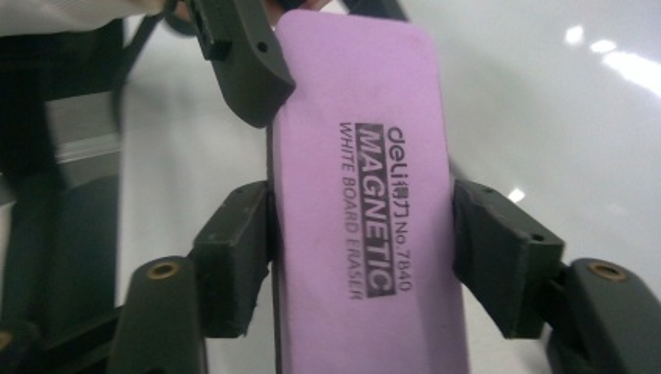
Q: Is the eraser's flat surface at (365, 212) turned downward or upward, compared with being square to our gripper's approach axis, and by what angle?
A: up by 25°
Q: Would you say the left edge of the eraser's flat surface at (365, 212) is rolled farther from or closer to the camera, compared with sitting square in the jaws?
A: closer
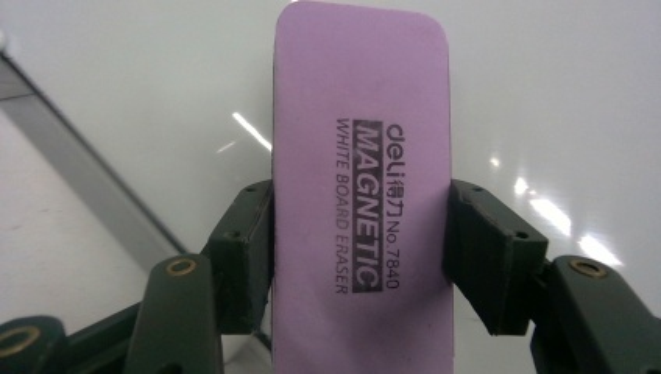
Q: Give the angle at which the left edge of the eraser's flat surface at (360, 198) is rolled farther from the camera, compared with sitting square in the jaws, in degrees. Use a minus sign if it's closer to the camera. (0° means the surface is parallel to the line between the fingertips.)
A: -6
